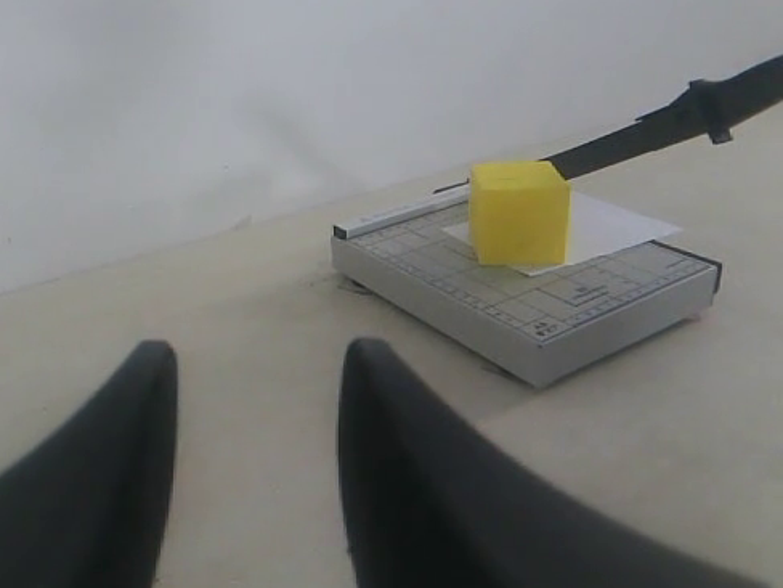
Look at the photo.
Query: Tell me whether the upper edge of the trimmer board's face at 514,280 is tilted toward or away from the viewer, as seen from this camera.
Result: away from the viewer
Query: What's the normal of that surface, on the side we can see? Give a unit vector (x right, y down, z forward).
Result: x=-0.01, y=-0.87, z=-0.48
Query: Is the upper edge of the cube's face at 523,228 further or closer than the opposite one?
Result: closer
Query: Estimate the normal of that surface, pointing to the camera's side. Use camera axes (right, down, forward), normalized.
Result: x=0.02, y=0.47, z=-0.88
